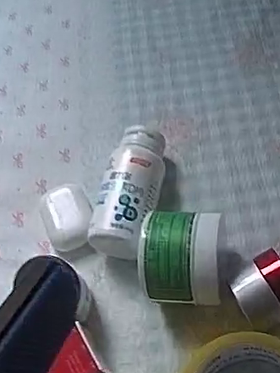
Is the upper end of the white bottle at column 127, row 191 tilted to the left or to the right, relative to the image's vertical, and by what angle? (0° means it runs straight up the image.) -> to the right by 17 degrees
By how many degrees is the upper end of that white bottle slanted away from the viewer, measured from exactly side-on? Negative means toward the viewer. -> 27
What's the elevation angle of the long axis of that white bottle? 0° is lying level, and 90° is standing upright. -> 0 degrees
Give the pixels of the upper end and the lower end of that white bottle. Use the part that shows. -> column 148, row 127 and column 108, row 255
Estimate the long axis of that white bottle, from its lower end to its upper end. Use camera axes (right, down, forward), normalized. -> [0.26, -0.85, 0.46]
